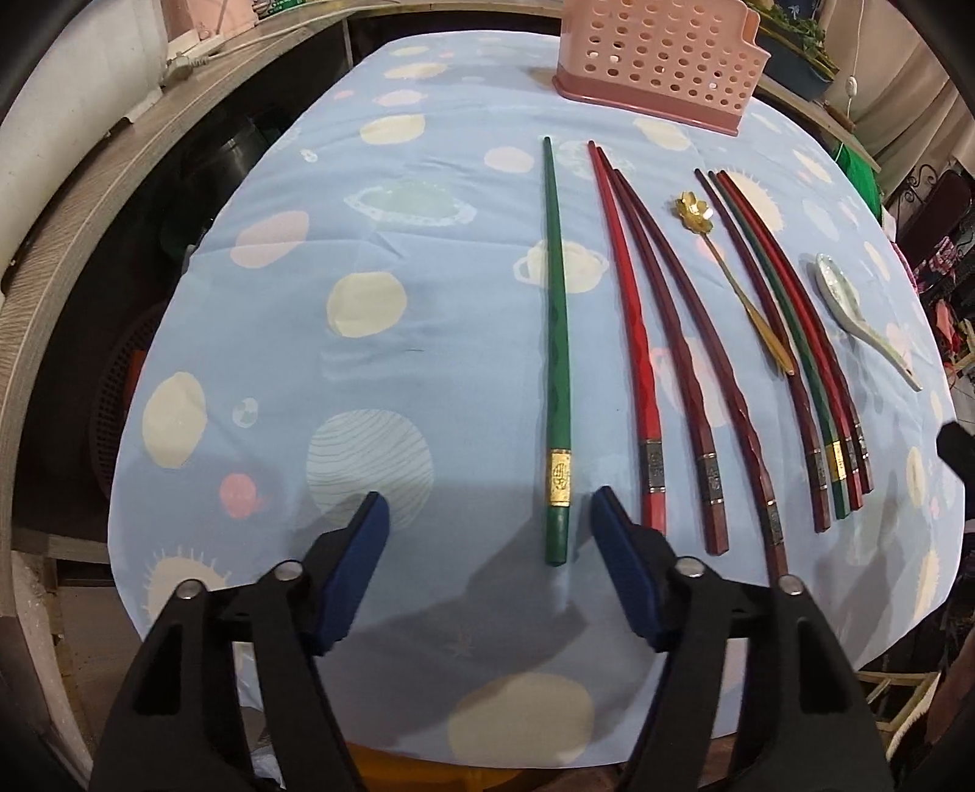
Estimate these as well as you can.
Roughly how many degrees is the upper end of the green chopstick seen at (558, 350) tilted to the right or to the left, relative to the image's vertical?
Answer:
To the left by 1 degree
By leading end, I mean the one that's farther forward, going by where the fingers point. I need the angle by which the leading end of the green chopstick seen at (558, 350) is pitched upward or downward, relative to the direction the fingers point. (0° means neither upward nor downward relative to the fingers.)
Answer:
Upward by 53 degrees
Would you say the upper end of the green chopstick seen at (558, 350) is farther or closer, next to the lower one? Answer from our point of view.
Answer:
Farther
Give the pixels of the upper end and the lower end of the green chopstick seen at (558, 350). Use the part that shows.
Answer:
(545, 136) and (554, 565)
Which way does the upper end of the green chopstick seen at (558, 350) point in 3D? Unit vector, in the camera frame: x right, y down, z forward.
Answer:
(0.07, -0.93, 0.37)
